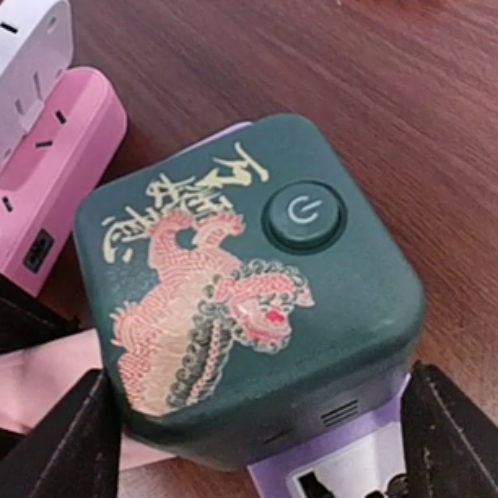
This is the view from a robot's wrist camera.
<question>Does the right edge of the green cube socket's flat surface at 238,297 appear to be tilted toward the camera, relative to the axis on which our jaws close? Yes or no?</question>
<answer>Yes.</answer>
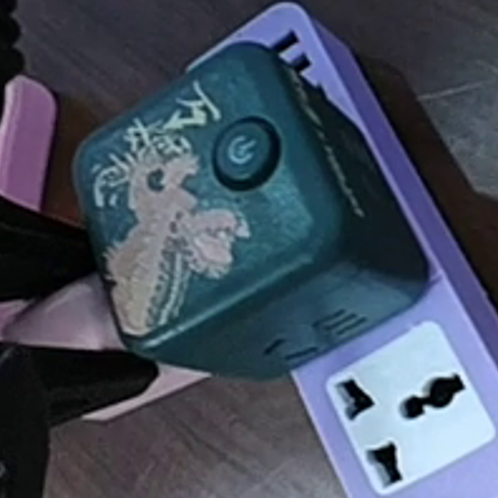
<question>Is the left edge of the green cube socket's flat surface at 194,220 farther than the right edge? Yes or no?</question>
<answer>Yes.</answer>
